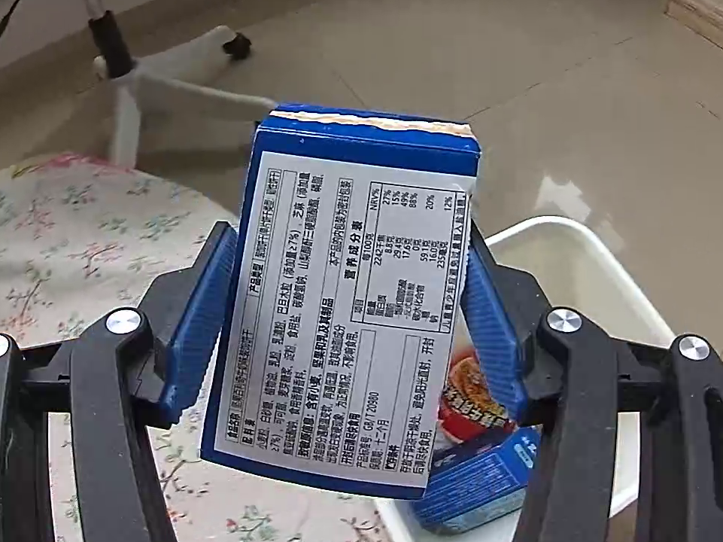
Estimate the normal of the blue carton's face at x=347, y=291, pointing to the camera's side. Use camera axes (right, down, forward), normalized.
x=-0.10, y=0.03, z=-1.00

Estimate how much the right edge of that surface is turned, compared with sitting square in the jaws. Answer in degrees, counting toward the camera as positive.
7

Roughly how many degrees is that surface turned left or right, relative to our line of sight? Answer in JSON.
{"direction": "left", "degrees": 7}

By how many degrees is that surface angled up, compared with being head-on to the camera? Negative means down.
-4

